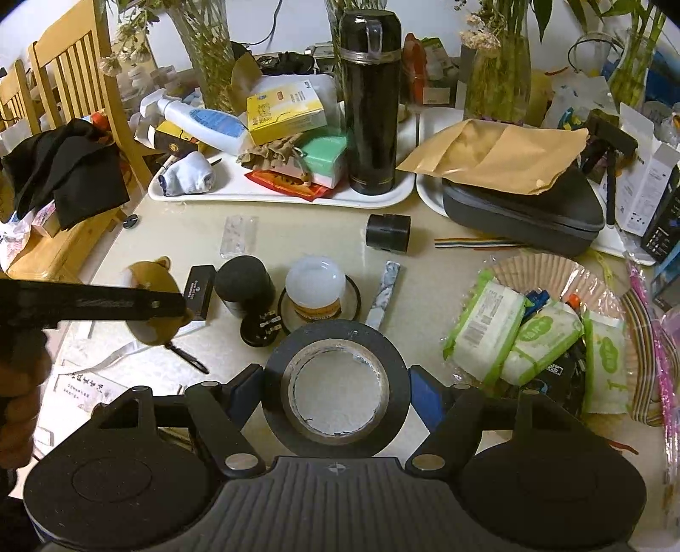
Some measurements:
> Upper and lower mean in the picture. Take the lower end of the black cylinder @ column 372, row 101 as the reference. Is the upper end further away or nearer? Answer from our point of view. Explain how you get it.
Ends: upper column 370, row 9; lower column 371, row 195
Axis, lower to upper (right, down, forward): [-0.06, -0.51, -0.86]
Result: nearer
